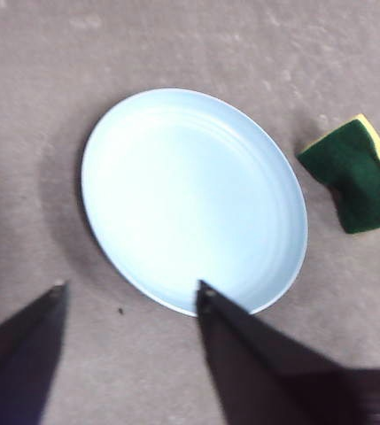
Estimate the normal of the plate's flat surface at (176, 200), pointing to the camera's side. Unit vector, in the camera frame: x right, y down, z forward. x=0.44, y=-0.36, z=-0.82
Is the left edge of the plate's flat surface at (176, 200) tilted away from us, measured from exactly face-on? no
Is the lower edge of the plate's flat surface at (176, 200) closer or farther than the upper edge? closer
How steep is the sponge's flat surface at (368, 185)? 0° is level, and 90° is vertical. 77°
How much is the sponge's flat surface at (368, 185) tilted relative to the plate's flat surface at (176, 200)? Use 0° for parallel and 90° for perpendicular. 75°
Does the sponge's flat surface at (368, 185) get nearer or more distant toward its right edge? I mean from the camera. nearer
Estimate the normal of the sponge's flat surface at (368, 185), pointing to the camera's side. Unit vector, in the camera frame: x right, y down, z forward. x=-0.63, y=0.22, z=-0.75
